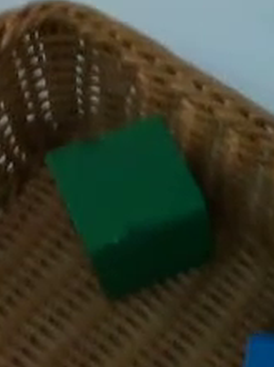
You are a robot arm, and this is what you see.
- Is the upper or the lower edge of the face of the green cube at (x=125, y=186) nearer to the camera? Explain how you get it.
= Normal (right, down, forward): x=-0.11, y=-0.51, z=-0.85
Result: lower
